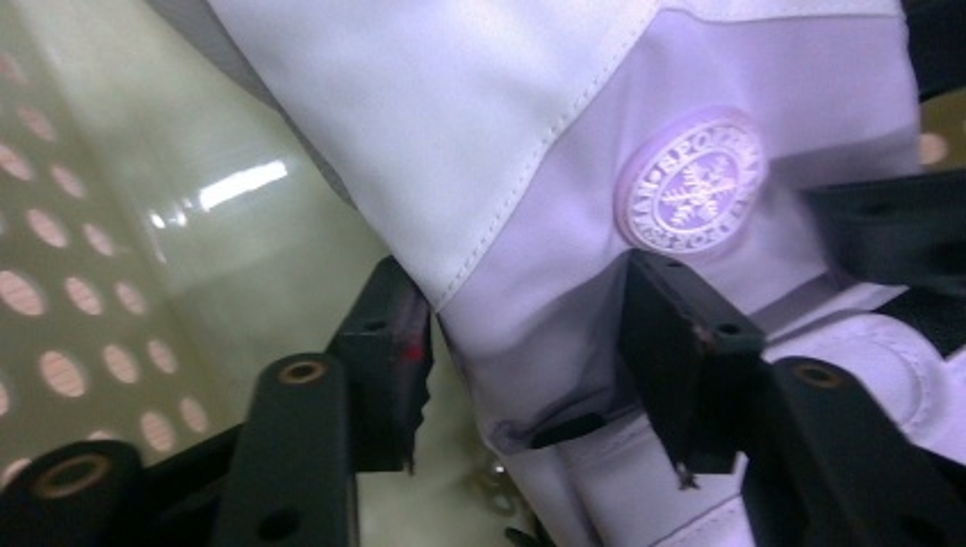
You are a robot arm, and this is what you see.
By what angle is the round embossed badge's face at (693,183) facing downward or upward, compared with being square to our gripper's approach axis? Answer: down by 4°
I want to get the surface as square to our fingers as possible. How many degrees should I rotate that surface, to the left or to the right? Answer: turn it left by 14°
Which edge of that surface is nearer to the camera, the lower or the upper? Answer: upper
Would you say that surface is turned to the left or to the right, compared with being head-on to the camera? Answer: right
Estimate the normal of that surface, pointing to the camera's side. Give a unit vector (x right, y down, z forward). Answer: [0.23, 0.36, -0.90]
